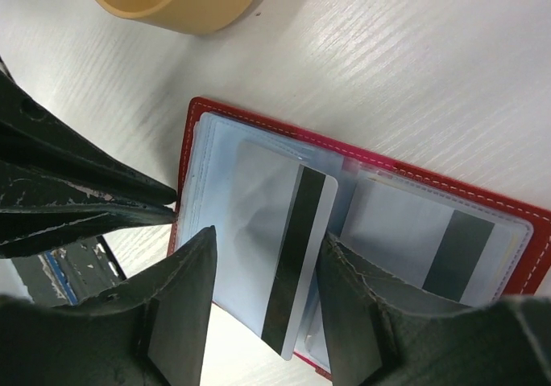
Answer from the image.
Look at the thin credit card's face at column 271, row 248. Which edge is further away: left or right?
left

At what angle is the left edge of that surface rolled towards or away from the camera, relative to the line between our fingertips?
41 degrees away

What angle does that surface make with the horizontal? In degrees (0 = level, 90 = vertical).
13 degrees

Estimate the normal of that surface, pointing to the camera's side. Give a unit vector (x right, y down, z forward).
x=-0.64, y=0.07, z=-0.76

